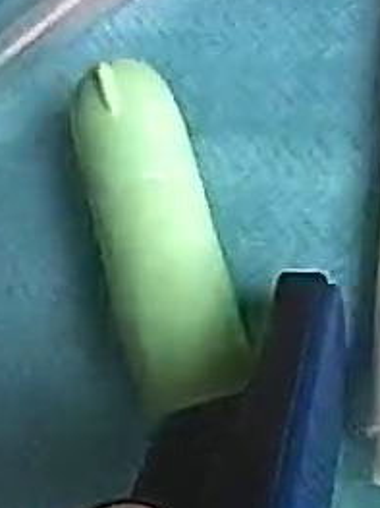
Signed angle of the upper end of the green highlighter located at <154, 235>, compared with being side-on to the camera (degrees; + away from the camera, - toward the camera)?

24

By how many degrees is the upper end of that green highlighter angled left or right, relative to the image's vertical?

15° left.

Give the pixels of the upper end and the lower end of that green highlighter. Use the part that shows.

<111, 60> and <202, 408>

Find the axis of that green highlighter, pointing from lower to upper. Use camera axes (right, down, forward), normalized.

(-0.24, -0.90, 0.37)

